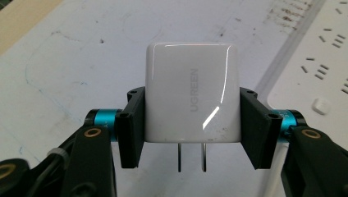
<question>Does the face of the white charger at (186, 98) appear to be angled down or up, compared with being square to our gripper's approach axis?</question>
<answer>Up</answer>
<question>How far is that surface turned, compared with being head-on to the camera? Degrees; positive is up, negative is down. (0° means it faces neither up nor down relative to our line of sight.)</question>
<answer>5</answer>
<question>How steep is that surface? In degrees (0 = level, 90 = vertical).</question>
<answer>13°</answer>
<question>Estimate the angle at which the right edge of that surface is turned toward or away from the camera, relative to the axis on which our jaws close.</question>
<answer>Toward the camera by 2°</answer>
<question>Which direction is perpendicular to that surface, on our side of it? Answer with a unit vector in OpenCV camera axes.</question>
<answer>x=-0.03, y=-0.08, z=-1.00</answer>
